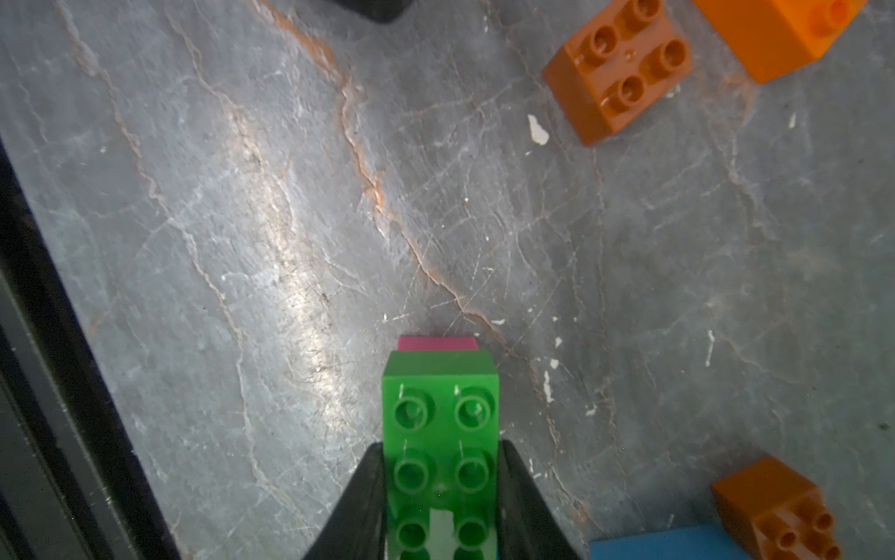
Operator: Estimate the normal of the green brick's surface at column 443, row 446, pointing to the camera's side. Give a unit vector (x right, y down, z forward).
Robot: x=0.01, y=0.03, z=-1.00
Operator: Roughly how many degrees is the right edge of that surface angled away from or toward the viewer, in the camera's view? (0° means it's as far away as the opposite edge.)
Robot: 0°.
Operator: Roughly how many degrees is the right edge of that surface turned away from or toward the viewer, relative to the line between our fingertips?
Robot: 1° toward.
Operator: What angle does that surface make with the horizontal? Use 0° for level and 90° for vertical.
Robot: 9°.
